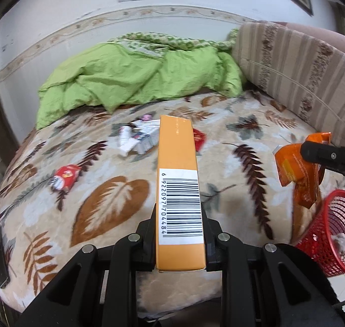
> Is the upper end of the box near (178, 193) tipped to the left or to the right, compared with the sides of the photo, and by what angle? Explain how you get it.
Ends: upper (173, 114); lower (183, 271)
Result: left by 3°
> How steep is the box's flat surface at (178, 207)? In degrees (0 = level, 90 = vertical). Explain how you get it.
Normal (right, down, forward): x=0.11, y=-0.52, z=-0.85
Up: x=-0.07, y=-0.75, z=-0.66
Result: 20°
